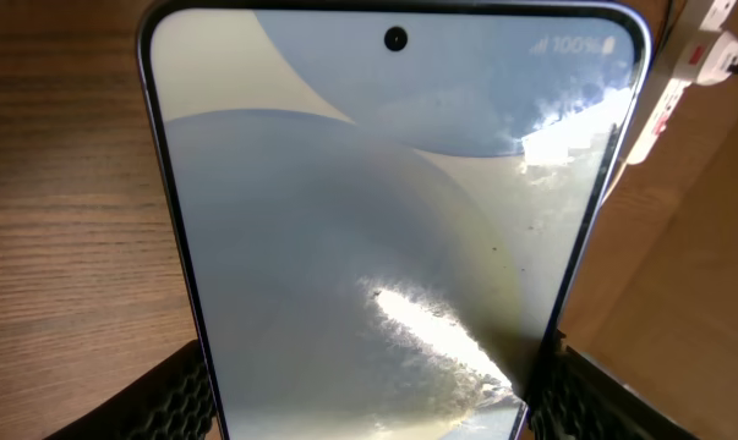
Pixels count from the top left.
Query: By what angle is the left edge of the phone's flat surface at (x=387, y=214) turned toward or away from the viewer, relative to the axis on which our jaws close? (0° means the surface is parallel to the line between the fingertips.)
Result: 0°
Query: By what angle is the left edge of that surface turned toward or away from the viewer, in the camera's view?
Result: 4° toward
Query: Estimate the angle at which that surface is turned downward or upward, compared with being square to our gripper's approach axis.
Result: 3° down
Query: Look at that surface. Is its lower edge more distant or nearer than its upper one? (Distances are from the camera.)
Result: more distant
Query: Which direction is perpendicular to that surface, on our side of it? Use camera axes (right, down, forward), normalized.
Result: [0.03, 0.48, -0.88]
